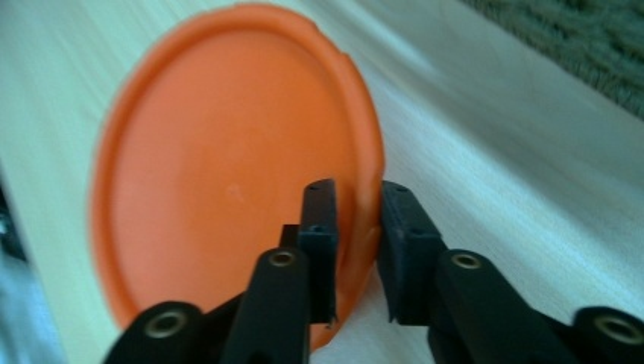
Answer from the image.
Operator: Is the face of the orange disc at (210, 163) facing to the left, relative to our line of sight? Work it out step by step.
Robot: Normal (right, down, forward): [-0.35, -0.10, -0.93]
Result: Yes
